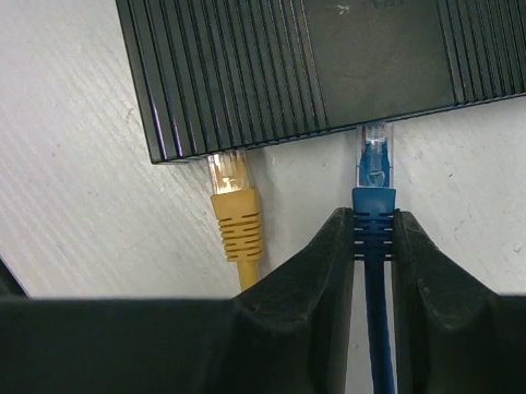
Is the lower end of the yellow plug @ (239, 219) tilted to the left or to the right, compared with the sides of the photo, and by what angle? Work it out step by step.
Ends: lower (253, 287); upper (225, 152)
Result: 12° right
